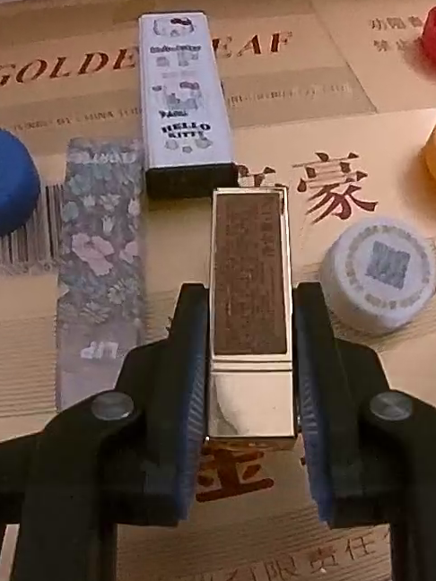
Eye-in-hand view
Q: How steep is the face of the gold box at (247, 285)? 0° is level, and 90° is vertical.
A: 5 degrees
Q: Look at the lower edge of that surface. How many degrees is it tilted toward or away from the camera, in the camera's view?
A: Toward by 24 degrees
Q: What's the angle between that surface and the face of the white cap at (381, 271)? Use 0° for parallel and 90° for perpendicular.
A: 9 degrees
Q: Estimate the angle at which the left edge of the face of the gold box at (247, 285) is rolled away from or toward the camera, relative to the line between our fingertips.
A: 0 degrees
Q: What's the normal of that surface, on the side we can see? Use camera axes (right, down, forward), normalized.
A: (-0.04, -0.40, -0.92)
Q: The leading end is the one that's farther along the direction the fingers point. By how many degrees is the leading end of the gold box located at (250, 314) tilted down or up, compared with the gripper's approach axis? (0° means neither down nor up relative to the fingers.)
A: Up by 39 degrees
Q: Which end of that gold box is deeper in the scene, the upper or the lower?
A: Upper
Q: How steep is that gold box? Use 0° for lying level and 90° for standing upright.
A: 2 degrees
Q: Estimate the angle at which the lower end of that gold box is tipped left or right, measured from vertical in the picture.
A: 0 degrees
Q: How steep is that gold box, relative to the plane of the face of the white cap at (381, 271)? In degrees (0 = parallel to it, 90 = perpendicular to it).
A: 6 degrees
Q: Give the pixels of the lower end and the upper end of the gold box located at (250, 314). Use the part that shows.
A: (249, 442) and (251, 186)
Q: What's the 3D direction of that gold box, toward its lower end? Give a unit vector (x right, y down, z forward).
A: (-0.03, 0.93, -0.38)
